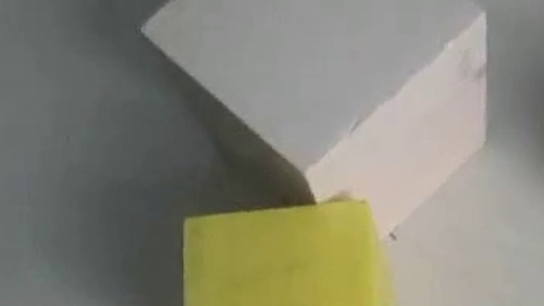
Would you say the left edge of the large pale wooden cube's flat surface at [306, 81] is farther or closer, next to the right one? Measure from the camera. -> Farther
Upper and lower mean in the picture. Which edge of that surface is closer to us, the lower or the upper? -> The lower edge
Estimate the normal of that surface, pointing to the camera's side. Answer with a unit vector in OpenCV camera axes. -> x=-0.25, y=-0.49, z=-0.84
